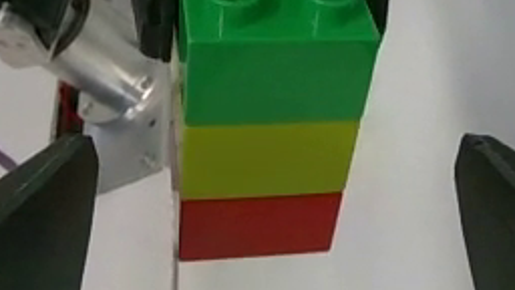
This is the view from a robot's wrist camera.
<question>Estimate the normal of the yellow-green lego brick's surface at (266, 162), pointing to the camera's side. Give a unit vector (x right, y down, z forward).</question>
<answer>(0.09, 0.72, -0.68)</answer>
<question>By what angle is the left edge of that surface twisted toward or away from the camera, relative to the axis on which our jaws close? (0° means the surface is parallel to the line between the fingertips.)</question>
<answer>6° toward</answer>
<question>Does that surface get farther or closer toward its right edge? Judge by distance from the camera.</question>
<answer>Farther</answer>
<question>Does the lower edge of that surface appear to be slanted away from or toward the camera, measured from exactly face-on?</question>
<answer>Away</answer>
